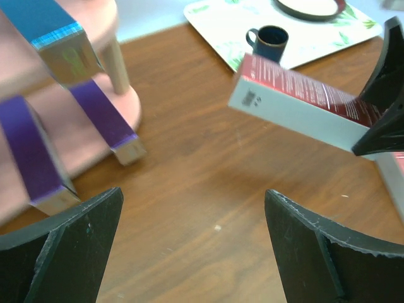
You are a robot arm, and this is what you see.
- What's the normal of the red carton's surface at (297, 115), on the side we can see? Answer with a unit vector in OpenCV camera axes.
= [-0.19, 0.74, -0.65]
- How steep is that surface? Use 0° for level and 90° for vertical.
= 81 degrees
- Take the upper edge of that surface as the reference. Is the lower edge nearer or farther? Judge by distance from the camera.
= farther
